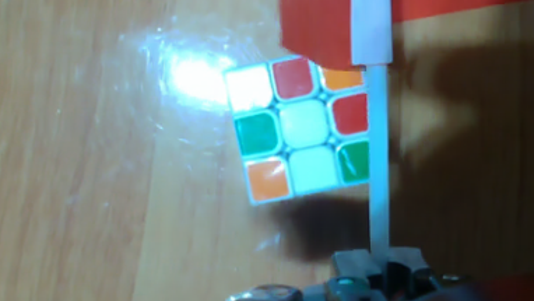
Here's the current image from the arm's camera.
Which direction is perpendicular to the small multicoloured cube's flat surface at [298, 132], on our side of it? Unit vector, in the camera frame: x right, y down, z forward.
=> [-0.04, 0.09, -1.00]
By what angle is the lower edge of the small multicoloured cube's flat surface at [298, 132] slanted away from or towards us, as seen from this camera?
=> 4° away from us
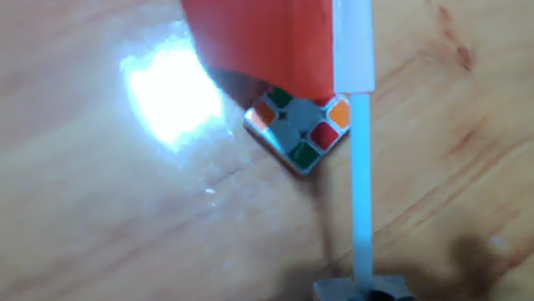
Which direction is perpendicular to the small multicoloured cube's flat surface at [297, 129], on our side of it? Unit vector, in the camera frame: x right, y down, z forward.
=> [0.08, -0.06, -1.00]
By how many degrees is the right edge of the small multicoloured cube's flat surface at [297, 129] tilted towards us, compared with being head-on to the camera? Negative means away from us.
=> -7
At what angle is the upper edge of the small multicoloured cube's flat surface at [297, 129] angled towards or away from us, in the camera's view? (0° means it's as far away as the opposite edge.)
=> 5° away from us
